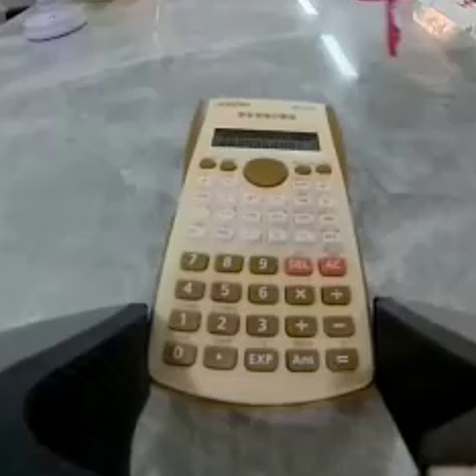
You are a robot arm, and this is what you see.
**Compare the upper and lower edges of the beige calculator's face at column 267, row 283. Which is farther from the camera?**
upper

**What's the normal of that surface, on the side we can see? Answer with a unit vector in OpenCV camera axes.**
(-0.01, -0.50, -0.86)

